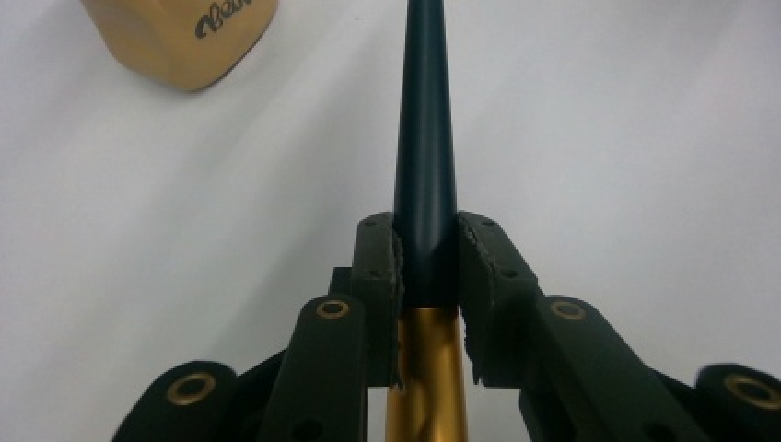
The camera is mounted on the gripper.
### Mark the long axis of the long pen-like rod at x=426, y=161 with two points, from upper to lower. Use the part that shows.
x=426, y=0 and x=425, y=306

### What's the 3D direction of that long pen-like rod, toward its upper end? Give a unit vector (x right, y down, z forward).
x=0.02, y=-0.98, z=0.20

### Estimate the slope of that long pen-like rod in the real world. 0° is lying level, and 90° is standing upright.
0 degrees

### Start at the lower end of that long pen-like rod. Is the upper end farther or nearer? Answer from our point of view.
Farther

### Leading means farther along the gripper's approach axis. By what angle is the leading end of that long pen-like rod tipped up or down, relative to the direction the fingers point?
61 degrees up

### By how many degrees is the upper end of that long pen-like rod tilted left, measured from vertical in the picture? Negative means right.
0

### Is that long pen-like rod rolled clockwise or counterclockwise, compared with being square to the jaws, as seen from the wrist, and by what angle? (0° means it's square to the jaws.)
1 degree clockwise

